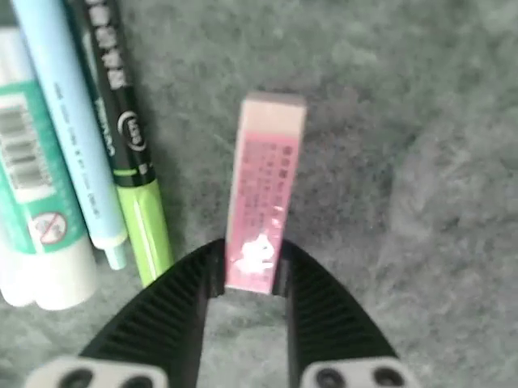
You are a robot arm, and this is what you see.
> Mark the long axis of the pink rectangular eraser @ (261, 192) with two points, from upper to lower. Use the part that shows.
(276, 92) and (245, 291)
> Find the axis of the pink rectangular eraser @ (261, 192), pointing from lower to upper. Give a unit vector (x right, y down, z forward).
x=0.14, y=-0.91, z=-0.38
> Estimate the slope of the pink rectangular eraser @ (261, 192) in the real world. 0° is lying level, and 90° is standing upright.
2°
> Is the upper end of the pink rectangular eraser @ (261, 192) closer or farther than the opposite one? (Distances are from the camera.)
closer
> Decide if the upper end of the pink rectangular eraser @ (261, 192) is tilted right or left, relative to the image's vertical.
right
